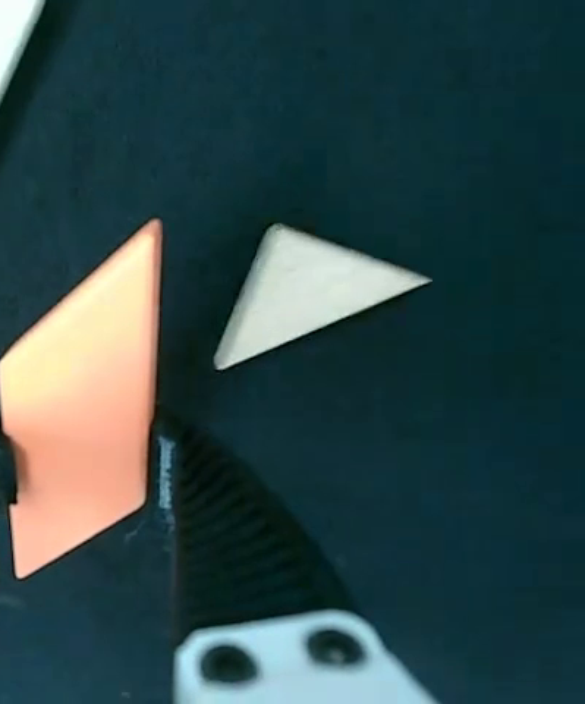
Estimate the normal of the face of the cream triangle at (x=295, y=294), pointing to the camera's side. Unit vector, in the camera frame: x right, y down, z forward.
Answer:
x=0.21, y=0.36, z=-0.91
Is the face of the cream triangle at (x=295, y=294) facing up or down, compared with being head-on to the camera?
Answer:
down
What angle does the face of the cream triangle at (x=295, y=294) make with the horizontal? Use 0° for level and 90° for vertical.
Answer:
3°
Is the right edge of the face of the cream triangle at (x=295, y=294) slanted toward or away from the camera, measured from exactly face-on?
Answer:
away from the camera
